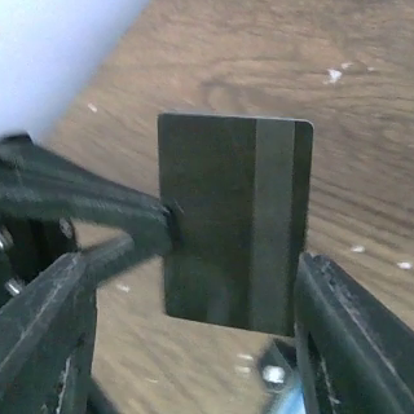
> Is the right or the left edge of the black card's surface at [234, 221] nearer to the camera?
right
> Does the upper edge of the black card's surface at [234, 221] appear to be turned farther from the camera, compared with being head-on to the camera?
no
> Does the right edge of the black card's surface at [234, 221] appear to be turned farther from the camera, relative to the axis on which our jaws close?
no
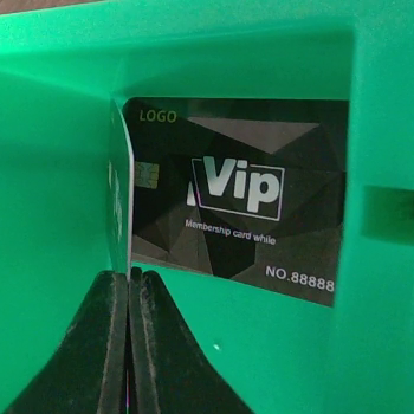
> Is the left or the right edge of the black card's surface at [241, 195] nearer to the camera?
right
